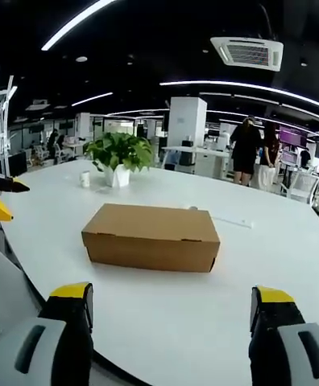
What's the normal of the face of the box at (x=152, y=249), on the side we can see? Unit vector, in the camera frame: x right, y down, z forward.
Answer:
[-0.08, 0.35, -0.93]
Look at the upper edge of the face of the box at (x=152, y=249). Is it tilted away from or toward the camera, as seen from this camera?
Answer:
Toward the camera
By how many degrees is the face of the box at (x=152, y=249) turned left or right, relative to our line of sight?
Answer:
8 degrees left
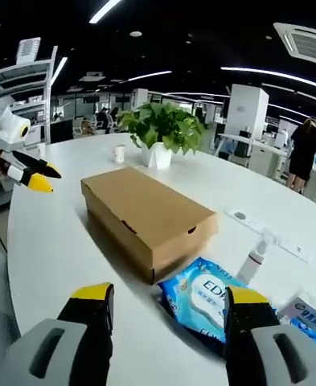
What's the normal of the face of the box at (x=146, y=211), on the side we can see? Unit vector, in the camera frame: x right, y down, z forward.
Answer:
[0.07, -0.89, -0.46]
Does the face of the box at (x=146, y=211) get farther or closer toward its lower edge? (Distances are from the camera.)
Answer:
Closer
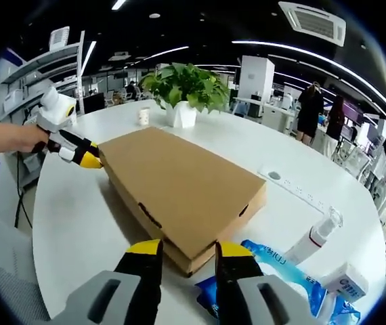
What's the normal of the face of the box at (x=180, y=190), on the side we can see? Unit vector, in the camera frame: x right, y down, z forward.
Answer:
[0.04, -0.84, -0.54]
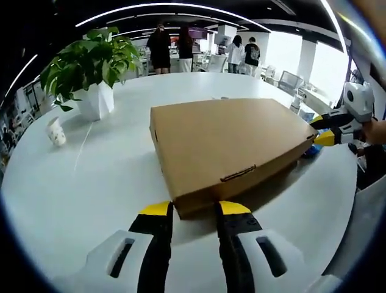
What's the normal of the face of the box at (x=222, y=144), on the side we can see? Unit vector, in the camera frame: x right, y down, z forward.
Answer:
[0.04, -0.71, -0.71]
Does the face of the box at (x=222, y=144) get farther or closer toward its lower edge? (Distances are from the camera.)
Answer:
Closer
